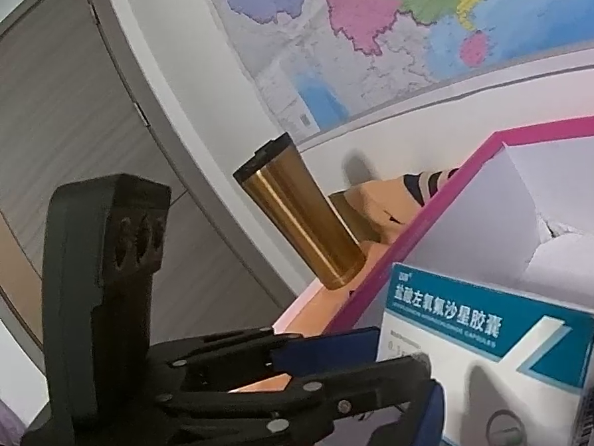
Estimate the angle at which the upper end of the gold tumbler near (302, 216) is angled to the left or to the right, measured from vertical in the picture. to the left by 37 degrees
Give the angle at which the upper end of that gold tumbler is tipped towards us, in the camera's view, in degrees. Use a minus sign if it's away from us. 15
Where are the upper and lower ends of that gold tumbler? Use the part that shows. (255, 151) and (352, 278)
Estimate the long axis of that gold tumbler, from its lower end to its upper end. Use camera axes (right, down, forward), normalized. [-0.62, -0.75, -0.25]
